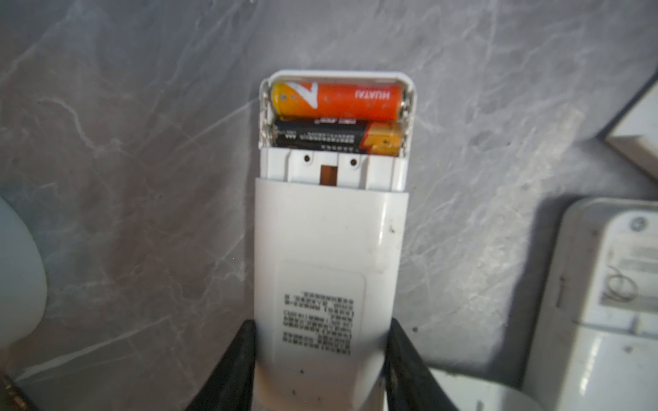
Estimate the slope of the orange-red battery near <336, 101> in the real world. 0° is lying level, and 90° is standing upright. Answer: 1 degree.
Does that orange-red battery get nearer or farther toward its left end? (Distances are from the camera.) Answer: Farther.
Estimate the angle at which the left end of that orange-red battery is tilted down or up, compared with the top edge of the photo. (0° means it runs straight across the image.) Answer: 2 degrees up.
